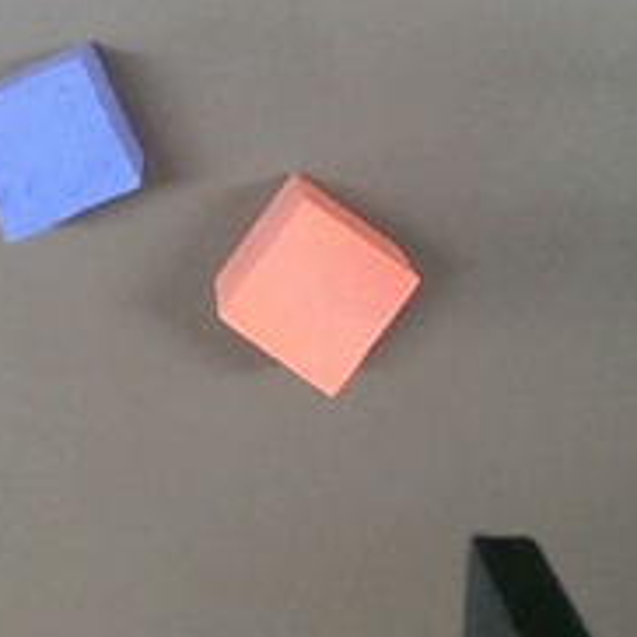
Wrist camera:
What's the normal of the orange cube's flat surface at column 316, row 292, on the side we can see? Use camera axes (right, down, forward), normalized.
[0.06, 0.27, -0.96]

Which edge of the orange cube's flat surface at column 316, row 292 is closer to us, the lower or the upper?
Upper.

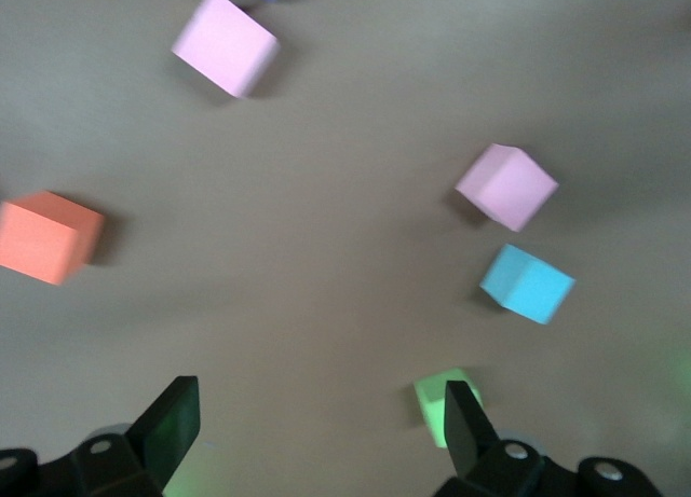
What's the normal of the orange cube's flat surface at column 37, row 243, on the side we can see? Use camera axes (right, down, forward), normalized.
[0.08, 0.31, -0.95]

